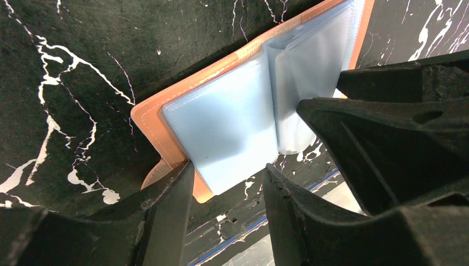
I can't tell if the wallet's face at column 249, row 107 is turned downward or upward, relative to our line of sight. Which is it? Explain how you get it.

Normal (right, down, forward): (0.49, 0.56, -0.66)
Result: Downward.

